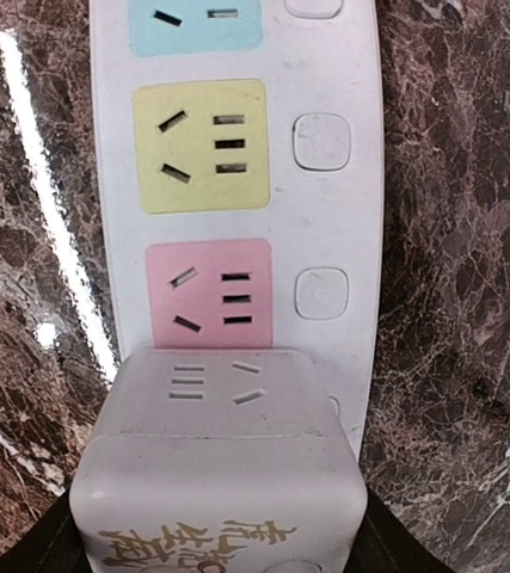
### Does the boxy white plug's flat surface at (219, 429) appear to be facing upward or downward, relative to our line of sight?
upward

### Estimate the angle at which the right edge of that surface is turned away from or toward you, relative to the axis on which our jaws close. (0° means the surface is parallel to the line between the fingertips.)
2° away from me

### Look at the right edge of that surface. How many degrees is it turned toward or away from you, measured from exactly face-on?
2° away from me

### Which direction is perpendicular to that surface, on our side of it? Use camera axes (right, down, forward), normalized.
x=0.05, y=-0.93, z=-0.37

